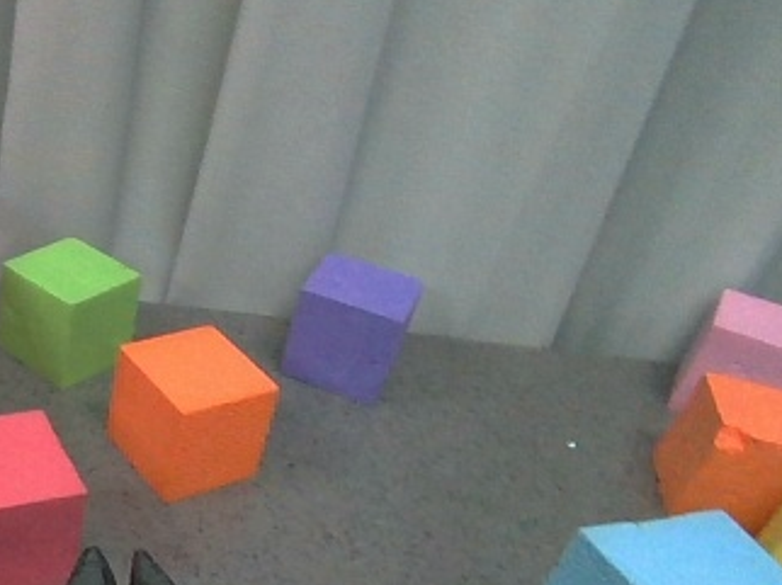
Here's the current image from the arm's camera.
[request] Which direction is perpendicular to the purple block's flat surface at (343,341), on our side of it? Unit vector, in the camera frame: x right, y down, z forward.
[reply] (-0.24, 0.41, -0.88)
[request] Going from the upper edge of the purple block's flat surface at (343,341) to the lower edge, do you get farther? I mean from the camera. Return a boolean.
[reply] True
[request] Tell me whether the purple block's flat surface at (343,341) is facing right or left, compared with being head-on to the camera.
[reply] Left.
